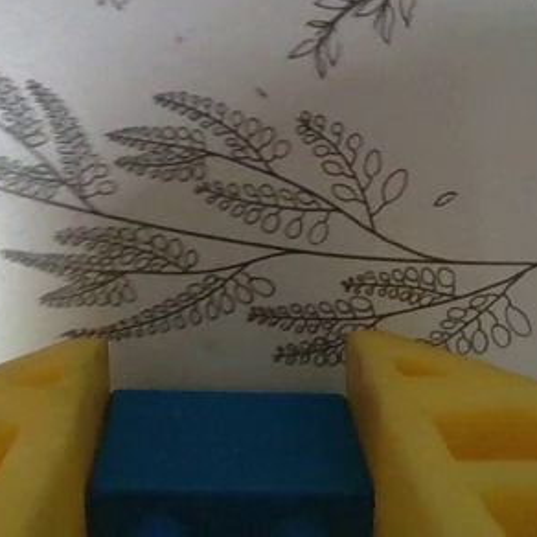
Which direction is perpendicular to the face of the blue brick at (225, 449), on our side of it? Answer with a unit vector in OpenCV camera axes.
x=0.04, y=-0.91, z=-0.41
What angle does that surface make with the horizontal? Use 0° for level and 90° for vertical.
88 degrees
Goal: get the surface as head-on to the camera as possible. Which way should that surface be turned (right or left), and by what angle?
Turn it 2 degrees left
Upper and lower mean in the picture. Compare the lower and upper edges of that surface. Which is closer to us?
The lower edge
